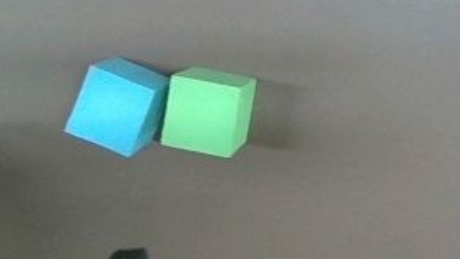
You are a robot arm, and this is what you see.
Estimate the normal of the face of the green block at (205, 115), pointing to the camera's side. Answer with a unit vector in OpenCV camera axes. (-0.24, 0.20, -0.95)
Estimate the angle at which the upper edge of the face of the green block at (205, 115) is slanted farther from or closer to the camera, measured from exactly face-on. 11 deg closer
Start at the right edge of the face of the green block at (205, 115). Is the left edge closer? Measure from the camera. No
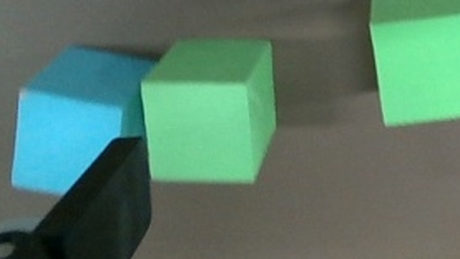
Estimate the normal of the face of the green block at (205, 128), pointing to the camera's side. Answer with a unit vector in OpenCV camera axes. (-0.22, 0.50, -0.84)
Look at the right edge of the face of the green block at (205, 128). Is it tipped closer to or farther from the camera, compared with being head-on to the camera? Closer
